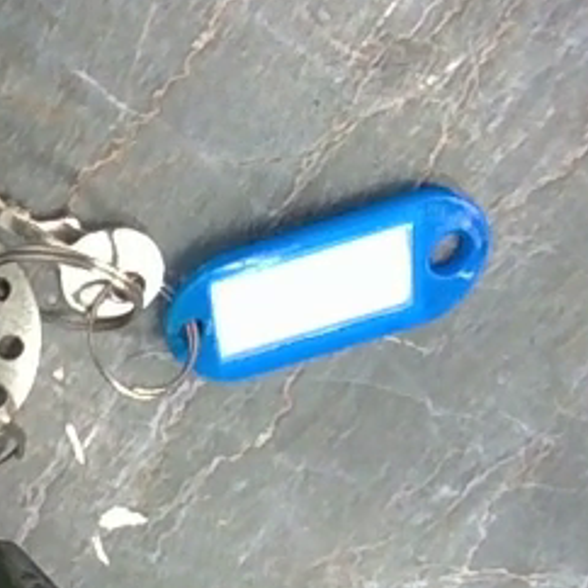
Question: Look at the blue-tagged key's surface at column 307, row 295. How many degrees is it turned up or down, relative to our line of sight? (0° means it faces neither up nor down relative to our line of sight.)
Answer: 25° down

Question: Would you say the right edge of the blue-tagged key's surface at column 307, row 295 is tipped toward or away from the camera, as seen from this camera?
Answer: away from the camera

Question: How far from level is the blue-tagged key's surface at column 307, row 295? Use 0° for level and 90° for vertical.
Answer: 0°

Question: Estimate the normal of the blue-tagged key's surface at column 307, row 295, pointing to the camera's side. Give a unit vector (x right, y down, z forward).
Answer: x=0.37, y=0.39, z=-0.84

